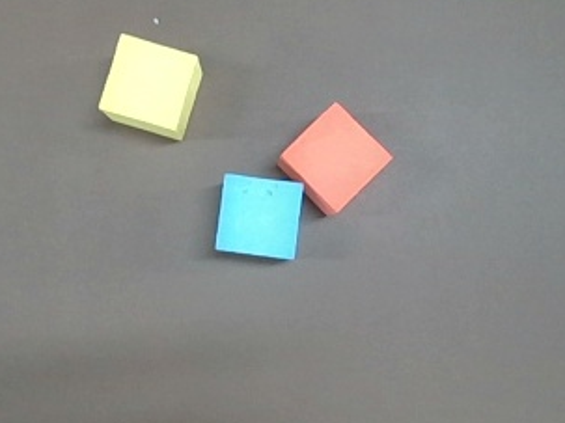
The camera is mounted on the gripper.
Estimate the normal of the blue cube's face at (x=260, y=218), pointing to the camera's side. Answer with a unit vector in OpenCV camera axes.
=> x=0.04, y=-0.05, z=-1.00
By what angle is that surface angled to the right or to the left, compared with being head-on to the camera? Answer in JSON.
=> {"direction": "none", "degrees": 0}
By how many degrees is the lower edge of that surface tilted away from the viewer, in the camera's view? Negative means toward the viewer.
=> -2
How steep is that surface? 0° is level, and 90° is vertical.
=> 0°
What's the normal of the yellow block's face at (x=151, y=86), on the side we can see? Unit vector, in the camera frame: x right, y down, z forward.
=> x=0.04, y=-0.04, z=-1.00
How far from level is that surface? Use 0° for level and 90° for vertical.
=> 0°
